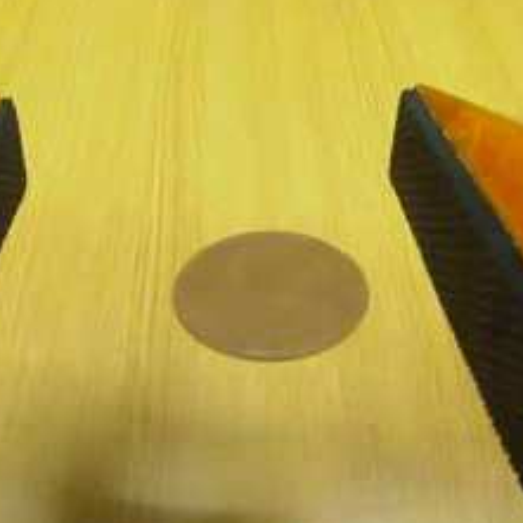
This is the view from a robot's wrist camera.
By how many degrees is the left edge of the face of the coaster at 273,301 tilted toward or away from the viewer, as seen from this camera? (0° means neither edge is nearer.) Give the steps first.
Normal (right, down, forward): x=0.08, y=-0.49, z=-0.87
Result: toward the viewer by 6°

